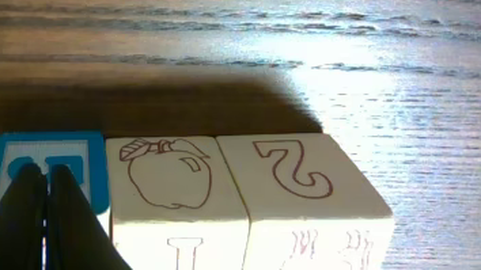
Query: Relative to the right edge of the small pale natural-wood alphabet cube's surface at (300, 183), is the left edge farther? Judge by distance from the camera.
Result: No.
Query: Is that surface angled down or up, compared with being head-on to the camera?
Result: Up.
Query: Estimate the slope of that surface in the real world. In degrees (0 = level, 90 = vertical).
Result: 88 degrees.
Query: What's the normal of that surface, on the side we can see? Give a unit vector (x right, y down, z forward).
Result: x=0.17, y=-0.76, z=-0.63
